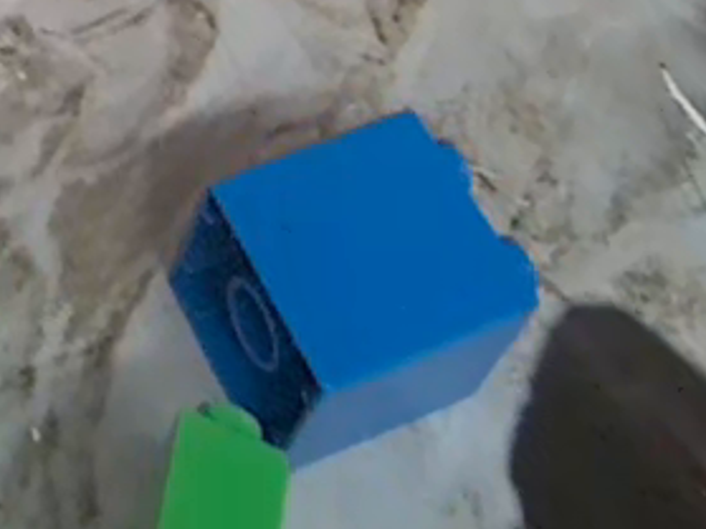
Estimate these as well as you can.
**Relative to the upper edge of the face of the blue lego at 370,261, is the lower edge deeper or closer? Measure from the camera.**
closer

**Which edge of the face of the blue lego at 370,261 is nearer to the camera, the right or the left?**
the left edge

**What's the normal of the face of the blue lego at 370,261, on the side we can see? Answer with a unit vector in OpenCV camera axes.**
[0.31, -0.43, -0.85]

